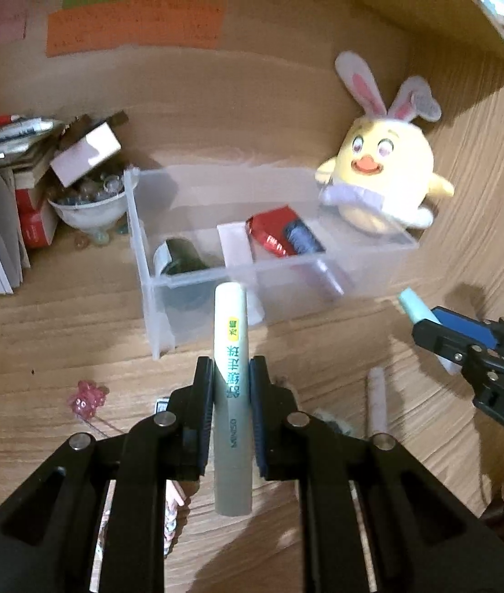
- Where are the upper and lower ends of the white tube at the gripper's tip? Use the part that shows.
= (230,282) and (234,516)
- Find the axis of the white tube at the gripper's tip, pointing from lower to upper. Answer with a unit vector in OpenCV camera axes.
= x=-0.06, y=-0.83, z=0.55
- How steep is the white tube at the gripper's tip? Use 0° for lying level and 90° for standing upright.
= 10 deg
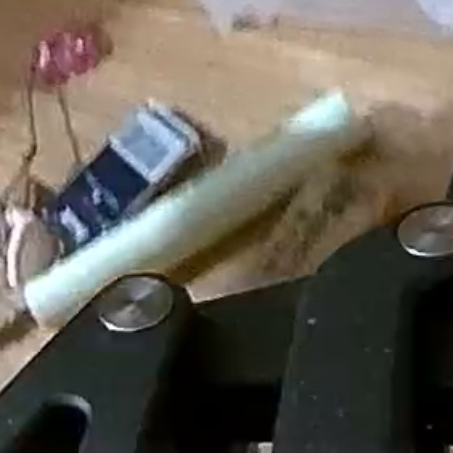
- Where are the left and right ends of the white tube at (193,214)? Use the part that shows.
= (28,310) and (360,113)
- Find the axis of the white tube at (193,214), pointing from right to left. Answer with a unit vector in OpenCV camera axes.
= x=-0.84, y=0.52, z=0.13
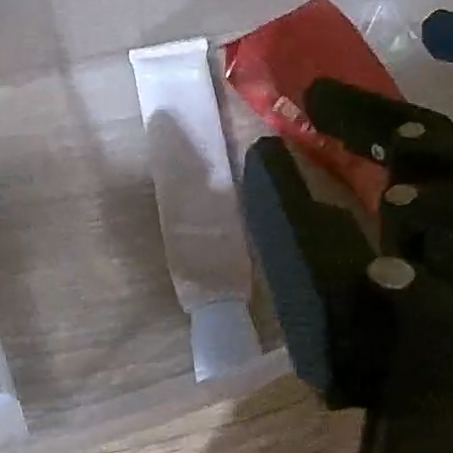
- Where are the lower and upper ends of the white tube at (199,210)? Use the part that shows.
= (228,375) and (167,42)
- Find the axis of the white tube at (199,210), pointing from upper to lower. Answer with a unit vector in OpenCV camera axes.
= x=0.19, y=0.86, z=-0.47
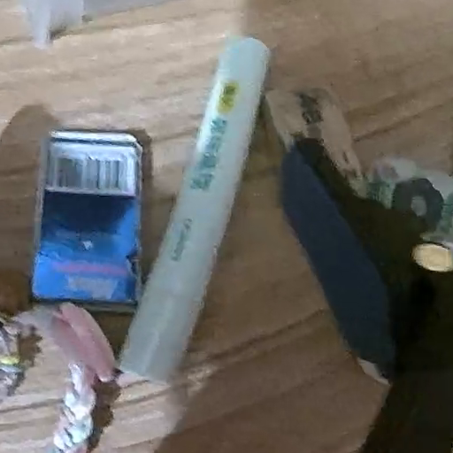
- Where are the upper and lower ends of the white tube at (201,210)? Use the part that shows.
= (249,37) and (143,377)
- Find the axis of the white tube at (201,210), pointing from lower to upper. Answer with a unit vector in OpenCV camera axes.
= x=0.25, y=-0.92, z=0.31
